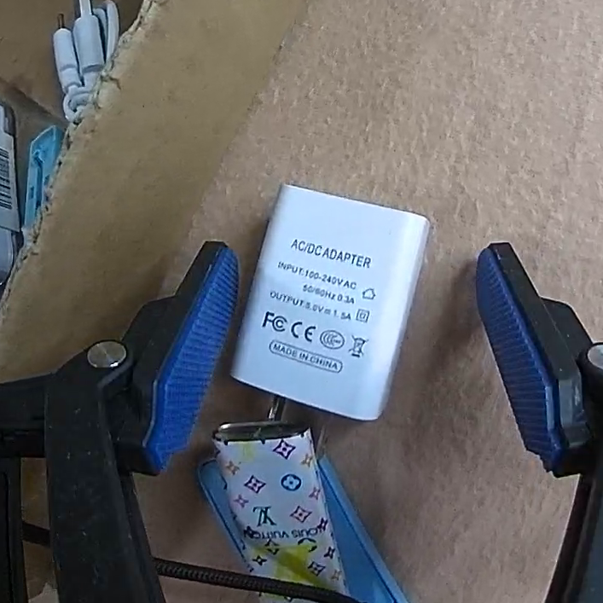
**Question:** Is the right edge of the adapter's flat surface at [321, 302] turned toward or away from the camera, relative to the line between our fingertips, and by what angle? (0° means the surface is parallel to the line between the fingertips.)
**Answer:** toward by 9 degrees

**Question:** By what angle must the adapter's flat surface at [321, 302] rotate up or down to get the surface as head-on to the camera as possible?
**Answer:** turn it up by 2 degrees

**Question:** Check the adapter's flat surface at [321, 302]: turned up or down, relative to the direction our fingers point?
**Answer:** up

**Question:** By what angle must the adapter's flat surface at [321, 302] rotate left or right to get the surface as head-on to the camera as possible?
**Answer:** turn it right by 13 degrees

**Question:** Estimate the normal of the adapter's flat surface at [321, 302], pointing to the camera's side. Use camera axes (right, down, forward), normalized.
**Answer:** [-0.26, 0.03, -0.97]

